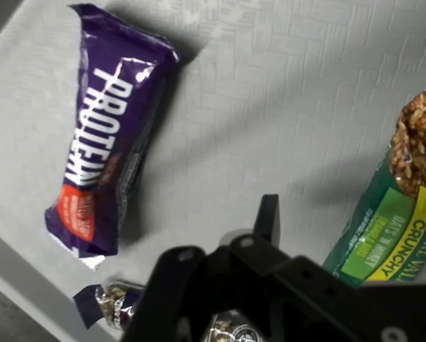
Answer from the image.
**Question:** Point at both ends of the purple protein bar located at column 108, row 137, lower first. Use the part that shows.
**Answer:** column 79, row 258 and column 137, row 21

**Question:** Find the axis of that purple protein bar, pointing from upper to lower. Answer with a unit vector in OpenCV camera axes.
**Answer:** x=-0.31, y=0.83, z=0.47

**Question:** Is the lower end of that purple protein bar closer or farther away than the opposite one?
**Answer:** farther away

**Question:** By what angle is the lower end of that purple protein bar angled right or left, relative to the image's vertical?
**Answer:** left by 14°

